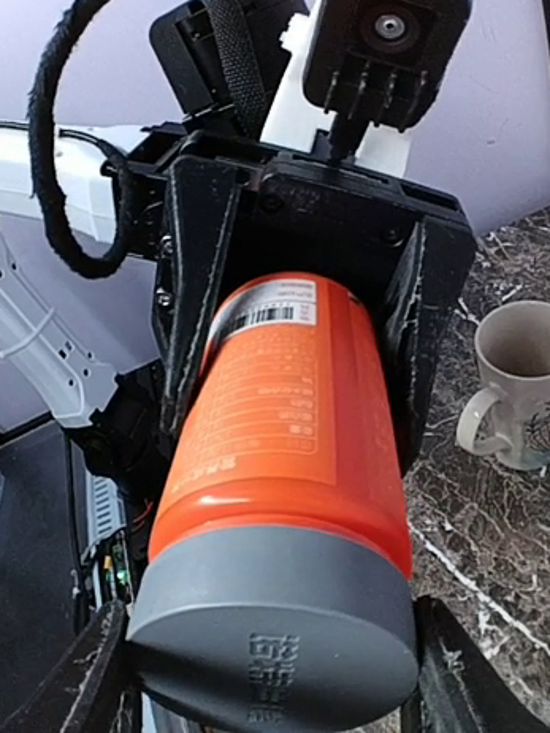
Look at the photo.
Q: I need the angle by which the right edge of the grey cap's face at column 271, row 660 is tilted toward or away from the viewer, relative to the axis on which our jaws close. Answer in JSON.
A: {"direction": "toward", "degrees": 4}
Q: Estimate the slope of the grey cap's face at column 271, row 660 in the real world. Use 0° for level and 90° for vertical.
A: 71 deg
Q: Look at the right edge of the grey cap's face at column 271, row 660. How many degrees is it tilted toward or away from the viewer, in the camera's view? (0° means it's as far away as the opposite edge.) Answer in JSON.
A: {"direction": "toward", "degrees": 8}
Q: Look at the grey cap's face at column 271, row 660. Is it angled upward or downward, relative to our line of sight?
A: down
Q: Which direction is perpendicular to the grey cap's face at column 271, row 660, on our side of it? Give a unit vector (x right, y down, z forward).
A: x=-0.07, y=0.42, z=-0.90
